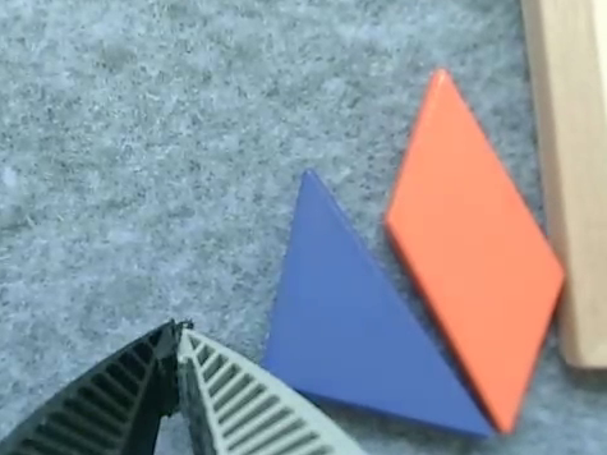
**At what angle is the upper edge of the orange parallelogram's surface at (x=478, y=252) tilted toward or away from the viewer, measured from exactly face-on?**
away by 4°

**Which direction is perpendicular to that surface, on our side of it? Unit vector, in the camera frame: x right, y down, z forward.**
(0.03, -0.11, -0.99)

